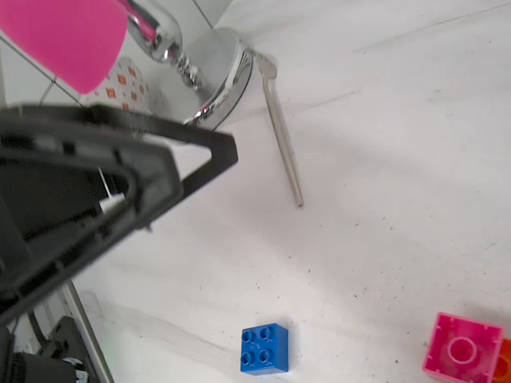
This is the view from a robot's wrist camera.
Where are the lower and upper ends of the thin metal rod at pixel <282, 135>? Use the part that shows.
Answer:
<301, 207> and <260, 51>
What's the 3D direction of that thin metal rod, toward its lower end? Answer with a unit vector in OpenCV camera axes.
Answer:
[0.14, 0.69, -0.71]
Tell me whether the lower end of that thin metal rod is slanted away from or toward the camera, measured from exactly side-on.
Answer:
toward
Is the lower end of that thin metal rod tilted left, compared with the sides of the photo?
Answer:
no
